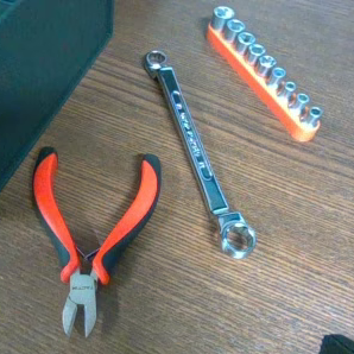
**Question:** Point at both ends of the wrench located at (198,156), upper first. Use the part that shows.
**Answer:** (153,50) and (241,258)

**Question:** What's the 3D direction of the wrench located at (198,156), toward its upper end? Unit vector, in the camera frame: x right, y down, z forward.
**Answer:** (-0.31, -0.82, 0.48)

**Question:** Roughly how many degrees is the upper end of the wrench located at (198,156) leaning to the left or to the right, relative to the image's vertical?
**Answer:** 23 degrees left

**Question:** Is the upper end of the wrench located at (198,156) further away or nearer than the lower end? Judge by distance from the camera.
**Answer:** further away

